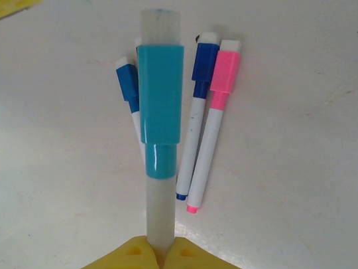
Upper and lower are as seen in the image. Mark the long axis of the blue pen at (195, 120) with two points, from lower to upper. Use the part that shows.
(181, 200) and (210, 32)
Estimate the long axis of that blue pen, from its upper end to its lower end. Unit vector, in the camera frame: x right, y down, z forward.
[-0.15, 0.98, 0.15]
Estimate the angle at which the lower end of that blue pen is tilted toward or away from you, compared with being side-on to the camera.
6 degrees away from me.
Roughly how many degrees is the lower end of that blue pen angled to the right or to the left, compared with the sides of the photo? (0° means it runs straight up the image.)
10 degrees to the left.
